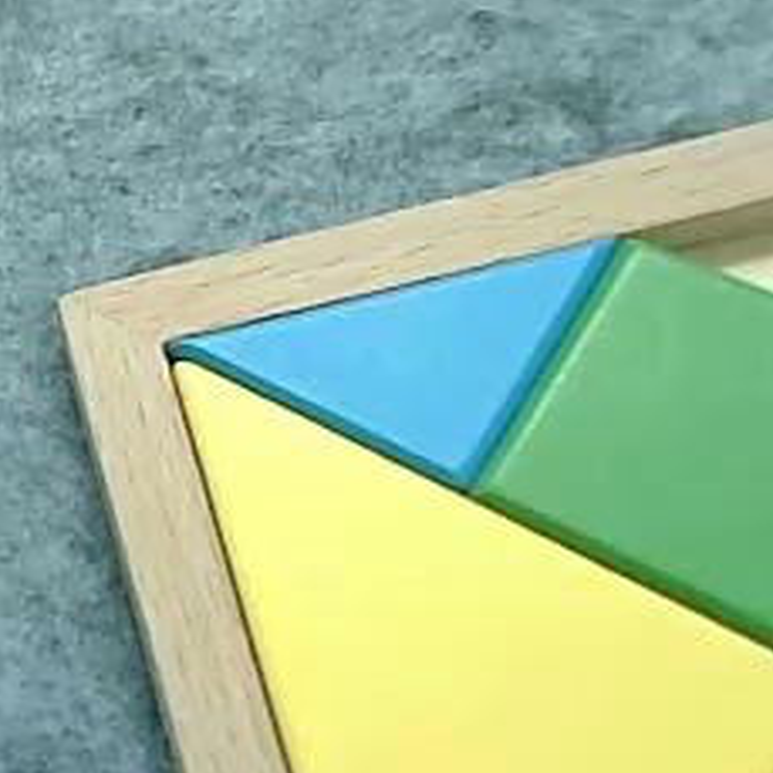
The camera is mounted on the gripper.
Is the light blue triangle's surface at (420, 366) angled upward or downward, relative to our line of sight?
Up
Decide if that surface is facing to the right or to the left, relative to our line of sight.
Right
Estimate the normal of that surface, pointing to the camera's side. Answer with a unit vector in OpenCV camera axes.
[0.11, -0.43, -0.89]
